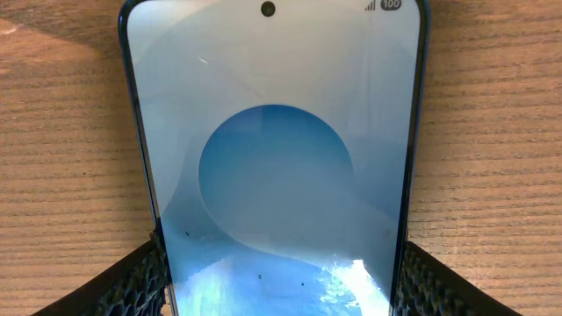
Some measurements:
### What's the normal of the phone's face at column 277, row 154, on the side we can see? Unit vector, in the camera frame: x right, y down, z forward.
(-0.03, 0.28, -0.96)

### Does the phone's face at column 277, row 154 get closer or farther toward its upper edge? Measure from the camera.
closer

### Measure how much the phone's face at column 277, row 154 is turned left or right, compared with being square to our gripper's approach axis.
1° left

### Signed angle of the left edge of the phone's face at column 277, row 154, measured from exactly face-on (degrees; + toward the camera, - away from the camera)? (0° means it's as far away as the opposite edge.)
-3

